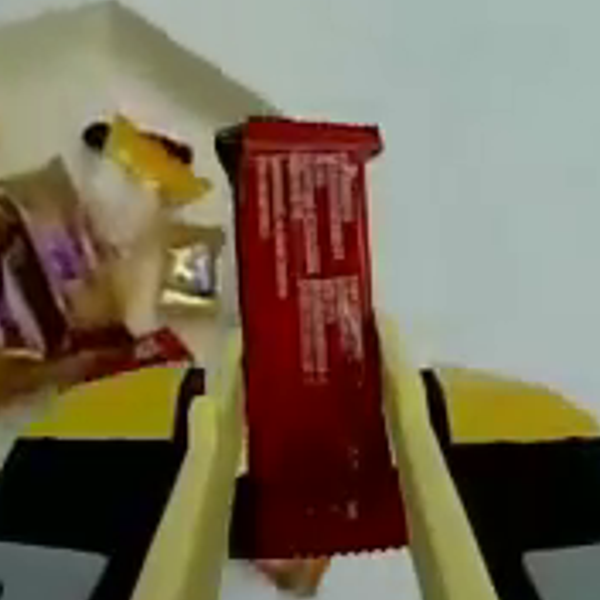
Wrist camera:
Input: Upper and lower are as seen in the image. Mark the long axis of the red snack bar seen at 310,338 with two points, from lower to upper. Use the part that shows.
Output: 326,559 and 295,114
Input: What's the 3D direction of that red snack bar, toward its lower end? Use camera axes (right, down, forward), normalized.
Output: (0.06, 0.96, -0.26)
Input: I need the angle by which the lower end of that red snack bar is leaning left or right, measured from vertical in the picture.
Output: 4 degrees right
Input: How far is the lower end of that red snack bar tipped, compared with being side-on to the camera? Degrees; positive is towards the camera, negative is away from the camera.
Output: 13
